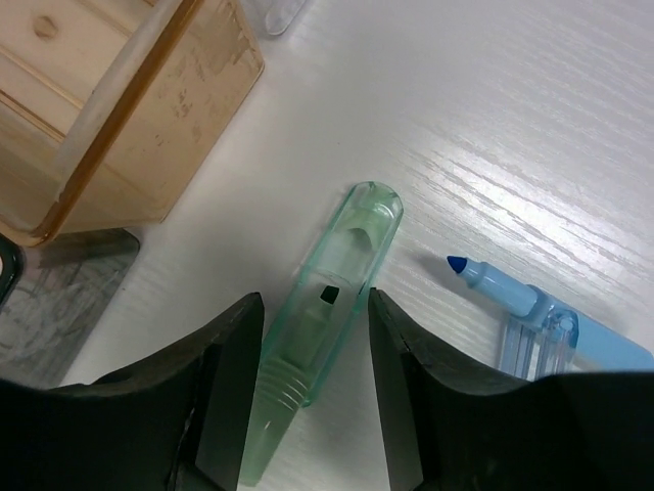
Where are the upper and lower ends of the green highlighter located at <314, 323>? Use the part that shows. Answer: <382, 184> and <237, 481>
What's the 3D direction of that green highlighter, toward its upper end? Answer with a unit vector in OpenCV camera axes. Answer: (0.44, -0.90, -0.04)
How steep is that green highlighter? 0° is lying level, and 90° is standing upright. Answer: 3 degrees.
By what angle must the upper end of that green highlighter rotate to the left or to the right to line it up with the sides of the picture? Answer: Turn it 26 degrees to the left.
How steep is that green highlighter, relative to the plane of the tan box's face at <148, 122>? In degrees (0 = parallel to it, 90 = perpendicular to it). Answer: 10 degrees.
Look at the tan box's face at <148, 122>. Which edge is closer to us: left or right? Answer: The left edge.
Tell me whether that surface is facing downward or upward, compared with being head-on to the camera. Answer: Downward.
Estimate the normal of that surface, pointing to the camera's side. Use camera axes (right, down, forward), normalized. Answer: (0.81, 0.58, 0.04)
